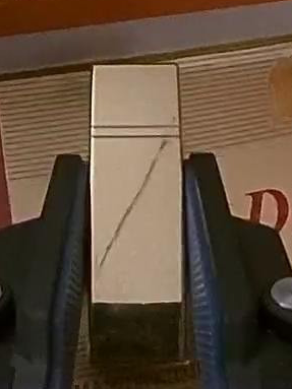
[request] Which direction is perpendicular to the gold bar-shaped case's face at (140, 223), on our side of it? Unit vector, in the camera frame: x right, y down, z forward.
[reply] x=0.09, y=-0.28, z=-0.96
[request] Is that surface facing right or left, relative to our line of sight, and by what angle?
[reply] Right by 5 degrees.
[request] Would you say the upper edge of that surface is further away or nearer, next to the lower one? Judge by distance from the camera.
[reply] Further away.
